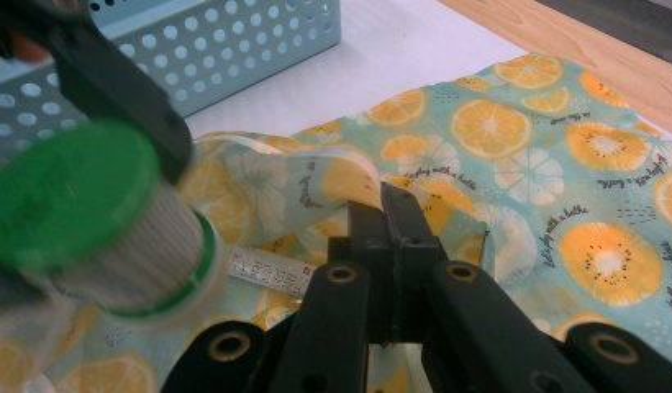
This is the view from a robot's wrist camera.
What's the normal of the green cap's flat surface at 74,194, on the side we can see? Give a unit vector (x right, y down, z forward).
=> [-0.15, -0.52, -0.84]
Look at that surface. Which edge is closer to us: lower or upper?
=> Lower.
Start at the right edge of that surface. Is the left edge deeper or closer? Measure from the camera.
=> Deeper.
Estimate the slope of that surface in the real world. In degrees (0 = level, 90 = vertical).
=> 2°.
